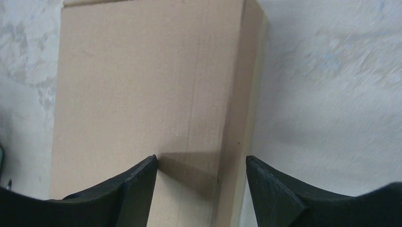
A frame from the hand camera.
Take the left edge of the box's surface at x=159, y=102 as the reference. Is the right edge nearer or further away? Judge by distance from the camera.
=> Nearer.
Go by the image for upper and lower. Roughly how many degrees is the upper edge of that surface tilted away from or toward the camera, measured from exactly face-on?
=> Away from the camera by 3°.
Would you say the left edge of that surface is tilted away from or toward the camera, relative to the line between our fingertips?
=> Away from the camera.
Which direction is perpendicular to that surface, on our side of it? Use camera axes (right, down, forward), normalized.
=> x=-0.43, y=0.00, z=-0.90
